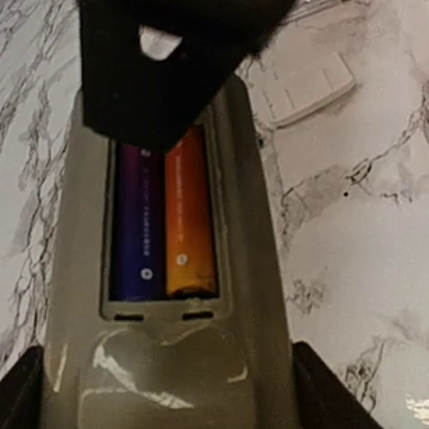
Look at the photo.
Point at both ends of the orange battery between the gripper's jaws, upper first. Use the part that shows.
(183, 127) and (192, 297)
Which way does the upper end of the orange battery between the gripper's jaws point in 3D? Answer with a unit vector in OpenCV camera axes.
(-0.08, -0.85, 0.52)
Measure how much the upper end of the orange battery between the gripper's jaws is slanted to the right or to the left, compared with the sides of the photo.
3 degrees left.
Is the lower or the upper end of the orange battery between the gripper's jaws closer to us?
Lower.
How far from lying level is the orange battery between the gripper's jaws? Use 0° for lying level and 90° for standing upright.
1 degree.
